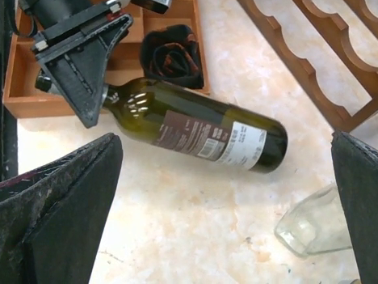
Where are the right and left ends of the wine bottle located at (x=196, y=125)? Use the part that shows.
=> (x=286, y=151) and (x=102, y=97)
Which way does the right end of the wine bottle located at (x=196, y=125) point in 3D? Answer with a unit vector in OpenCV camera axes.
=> (0.93, 0.26, 0.26)
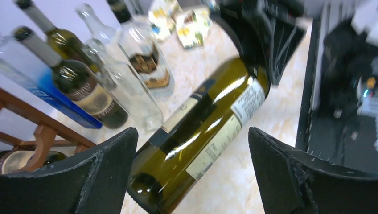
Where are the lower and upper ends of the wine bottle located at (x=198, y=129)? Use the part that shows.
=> (x=138, y=203) and (x=255, y=60)
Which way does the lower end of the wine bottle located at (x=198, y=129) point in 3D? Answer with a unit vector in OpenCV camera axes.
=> (-0.63, 0.73, -0.25)
